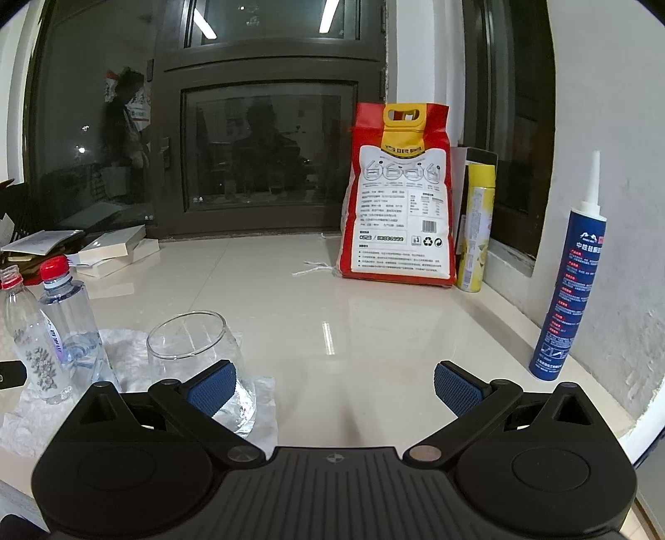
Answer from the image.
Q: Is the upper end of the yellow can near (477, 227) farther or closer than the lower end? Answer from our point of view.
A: closer
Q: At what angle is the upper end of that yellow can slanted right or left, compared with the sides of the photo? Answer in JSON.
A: {"direction": "right", "degrees": 6}
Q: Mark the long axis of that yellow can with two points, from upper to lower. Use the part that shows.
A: (482, 163) and (468, 291)
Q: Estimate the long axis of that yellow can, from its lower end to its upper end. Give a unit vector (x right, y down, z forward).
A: (0.00, -0.95, -0.32)
